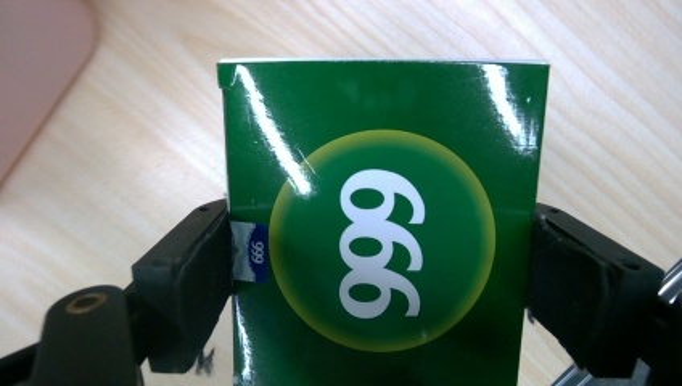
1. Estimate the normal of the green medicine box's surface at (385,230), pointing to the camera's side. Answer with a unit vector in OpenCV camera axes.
[-0.05, 0.15, -0.99]
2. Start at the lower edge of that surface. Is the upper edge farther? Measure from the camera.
No
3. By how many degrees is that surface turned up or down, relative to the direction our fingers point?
Up by 9 deg
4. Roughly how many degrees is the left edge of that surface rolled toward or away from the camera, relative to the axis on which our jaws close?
Away by 3 deg
